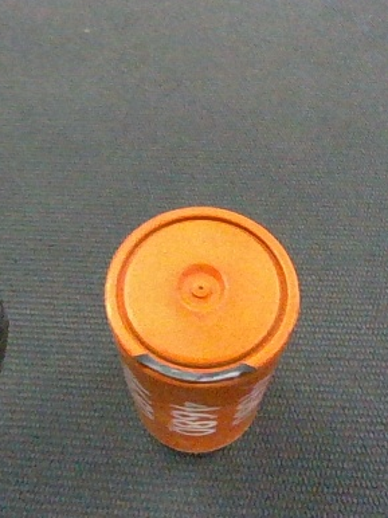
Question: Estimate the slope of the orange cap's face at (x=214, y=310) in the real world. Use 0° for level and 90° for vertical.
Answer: 2°.

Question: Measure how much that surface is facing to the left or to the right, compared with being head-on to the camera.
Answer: 3° right.

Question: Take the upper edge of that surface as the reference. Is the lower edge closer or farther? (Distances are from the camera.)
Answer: Closer.

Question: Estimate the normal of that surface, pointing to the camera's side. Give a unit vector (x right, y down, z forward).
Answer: (0.02, -0.53, -0.85)

